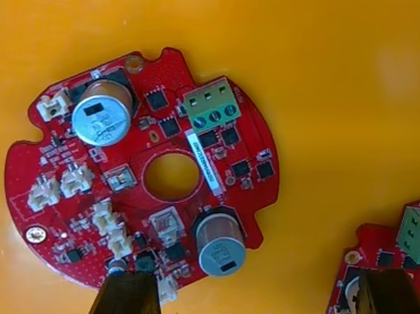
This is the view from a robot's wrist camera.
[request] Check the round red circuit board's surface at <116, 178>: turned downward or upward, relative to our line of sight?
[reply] Down.
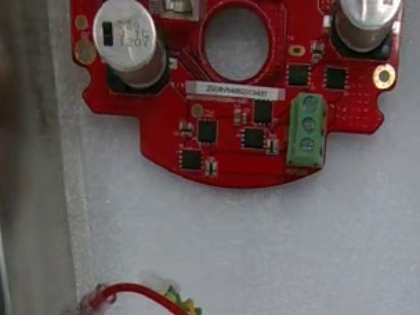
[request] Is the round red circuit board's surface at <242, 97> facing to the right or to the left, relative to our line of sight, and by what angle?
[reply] Left by 3 degrees.
